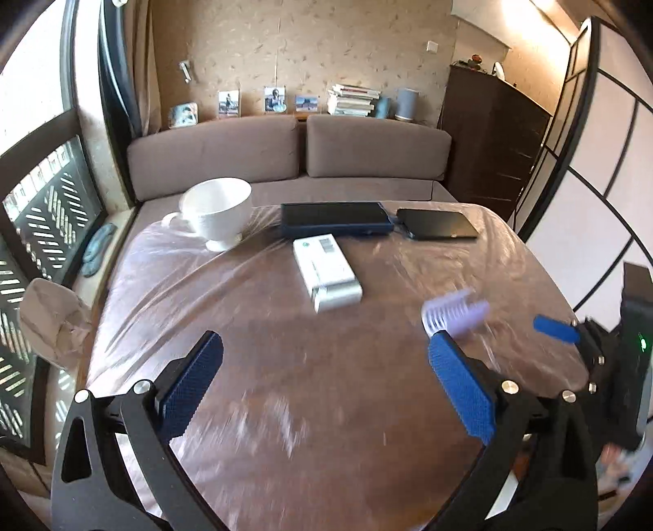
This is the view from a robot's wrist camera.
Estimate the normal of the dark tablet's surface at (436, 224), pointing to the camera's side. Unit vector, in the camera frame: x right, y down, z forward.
x=0.09, y=-0.68, z=-0.73
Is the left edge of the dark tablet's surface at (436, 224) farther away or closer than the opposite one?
closer
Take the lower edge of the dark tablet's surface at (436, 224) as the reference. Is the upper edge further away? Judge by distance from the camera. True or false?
true
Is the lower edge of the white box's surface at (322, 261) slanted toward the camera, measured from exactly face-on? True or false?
true
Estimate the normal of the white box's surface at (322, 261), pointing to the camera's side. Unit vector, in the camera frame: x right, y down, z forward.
x=0.08, y=-0.70, z=-0.71
